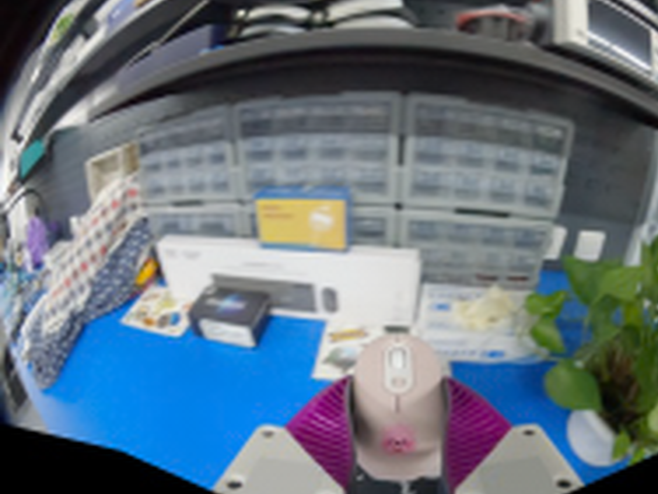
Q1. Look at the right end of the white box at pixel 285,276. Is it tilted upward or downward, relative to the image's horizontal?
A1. Down

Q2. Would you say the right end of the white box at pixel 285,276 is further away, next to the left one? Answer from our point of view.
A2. No

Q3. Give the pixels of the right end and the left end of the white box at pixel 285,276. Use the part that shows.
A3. 418,294 and 157,254

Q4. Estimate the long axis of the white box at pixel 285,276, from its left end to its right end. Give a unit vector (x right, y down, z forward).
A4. x=0.97, y=0.12, z=-0.22

